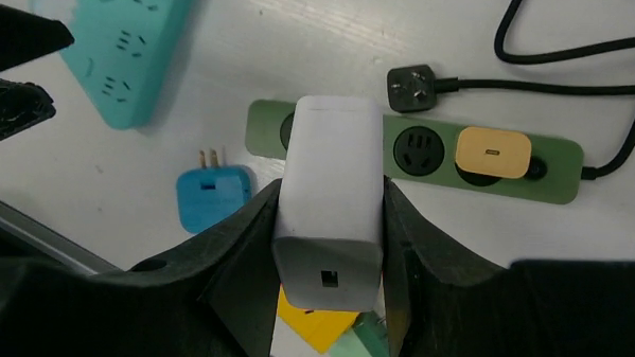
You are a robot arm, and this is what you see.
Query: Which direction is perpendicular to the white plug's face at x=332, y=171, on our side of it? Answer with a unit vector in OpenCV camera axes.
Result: (-0.04, -0.58, -0.82)
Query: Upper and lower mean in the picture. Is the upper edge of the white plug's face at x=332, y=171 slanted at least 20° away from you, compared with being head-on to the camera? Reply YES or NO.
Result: YES
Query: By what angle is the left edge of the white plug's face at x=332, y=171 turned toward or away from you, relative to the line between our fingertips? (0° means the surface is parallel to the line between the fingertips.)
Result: toward me by 1°
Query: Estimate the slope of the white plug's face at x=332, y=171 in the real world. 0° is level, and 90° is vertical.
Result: 47°
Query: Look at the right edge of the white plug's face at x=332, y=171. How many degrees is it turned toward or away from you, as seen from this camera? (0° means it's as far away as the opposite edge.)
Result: toward me by 1°
